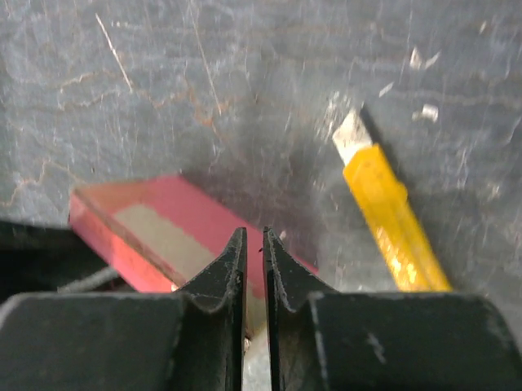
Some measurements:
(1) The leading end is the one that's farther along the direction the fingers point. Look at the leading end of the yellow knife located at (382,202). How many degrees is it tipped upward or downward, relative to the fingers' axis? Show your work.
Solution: Ends: upper (340,115); lower (427,297)
Axis, lower to upper (right, down, forward): x=-0.41, y=-0.91, z=0.07
Fingers: x=-0.02, y=-0.77, z=0.64
Result: Up by 35°.
